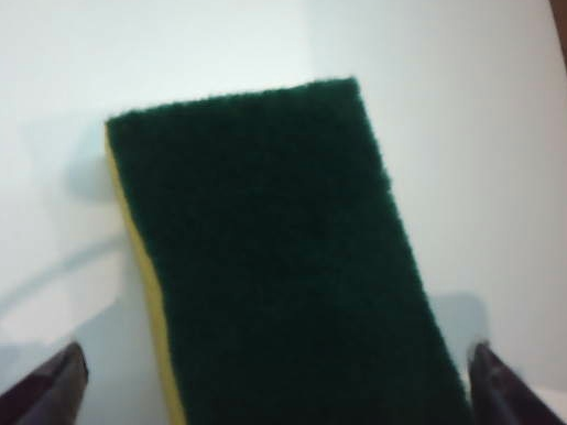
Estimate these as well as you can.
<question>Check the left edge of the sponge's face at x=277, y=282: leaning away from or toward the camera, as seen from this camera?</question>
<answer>Toward</answer>
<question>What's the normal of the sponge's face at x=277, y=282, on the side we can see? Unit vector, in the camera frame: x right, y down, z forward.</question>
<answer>(0.35, -0.20, -0.92)</answer>
